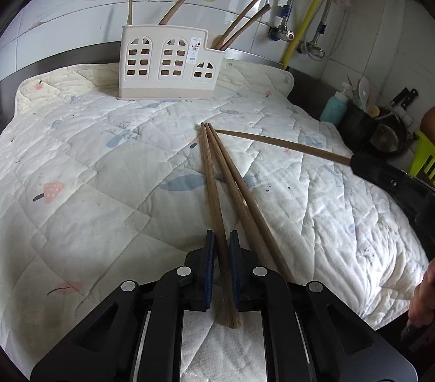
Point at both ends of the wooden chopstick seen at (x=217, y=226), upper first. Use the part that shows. (x=202, y=123) and (x=235, y=328)
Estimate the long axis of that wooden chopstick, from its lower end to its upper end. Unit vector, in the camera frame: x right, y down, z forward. (-0.13, -0.74, 0.66)
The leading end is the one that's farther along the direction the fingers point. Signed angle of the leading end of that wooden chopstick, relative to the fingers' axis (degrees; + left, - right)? 10
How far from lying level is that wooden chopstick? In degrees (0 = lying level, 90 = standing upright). 0°.
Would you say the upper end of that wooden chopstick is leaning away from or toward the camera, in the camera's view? Away.
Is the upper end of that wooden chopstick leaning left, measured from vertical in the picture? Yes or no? Yes.
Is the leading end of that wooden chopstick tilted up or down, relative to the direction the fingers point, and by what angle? Up by 33°.
